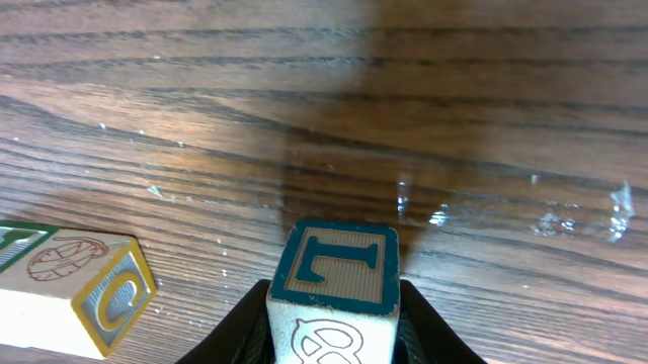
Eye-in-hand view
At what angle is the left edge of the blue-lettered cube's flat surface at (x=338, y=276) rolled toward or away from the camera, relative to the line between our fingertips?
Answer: 1° away from the camera.
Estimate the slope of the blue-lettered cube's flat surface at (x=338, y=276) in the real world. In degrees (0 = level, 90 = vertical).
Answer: 88°.
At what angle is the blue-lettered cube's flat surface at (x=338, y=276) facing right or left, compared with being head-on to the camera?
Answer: 2° right.
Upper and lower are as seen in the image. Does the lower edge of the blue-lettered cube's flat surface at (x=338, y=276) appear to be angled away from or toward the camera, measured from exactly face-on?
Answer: Toward the camera.
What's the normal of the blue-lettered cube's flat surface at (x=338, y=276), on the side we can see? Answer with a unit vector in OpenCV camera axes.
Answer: (-0.01, -0.84, -0.54)
